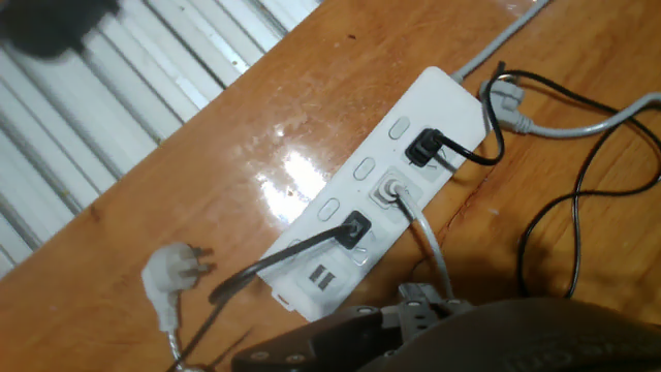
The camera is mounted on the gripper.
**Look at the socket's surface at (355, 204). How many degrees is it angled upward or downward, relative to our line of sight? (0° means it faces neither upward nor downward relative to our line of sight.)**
up by 2 degrees

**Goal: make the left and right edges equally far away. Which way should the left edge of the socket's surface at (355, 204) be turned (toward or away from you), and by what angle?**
turn it away from me by 4 degrees

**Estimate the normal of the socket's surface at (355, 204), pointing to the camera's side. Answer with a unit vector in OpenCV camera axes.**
x=0.01, y=-0.07, z=-1.00

